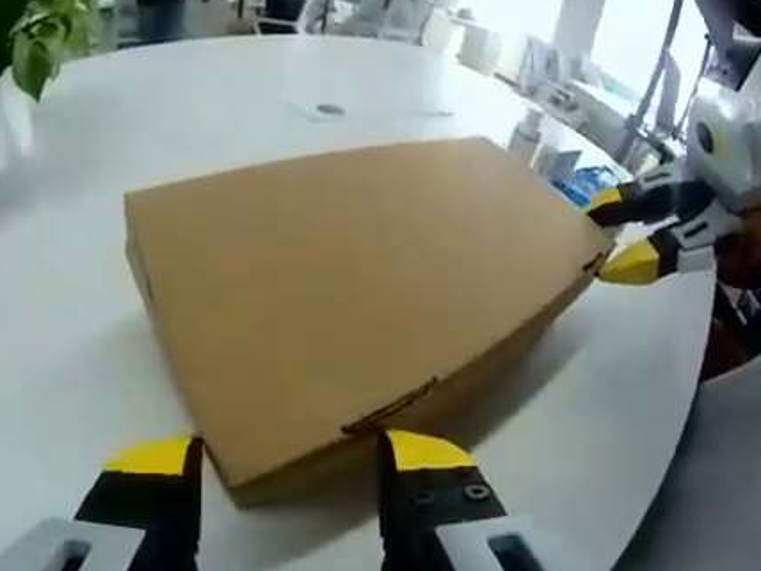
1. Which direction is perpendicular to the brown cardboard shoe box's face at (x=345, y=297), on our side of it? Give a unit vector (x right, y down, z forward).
[0.27, -0.64, -0.72]
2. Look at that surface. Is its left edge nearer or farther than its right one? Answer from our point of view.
Nearer.
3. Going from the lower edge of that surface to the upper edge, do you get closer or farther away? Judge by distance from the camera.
Farther away.
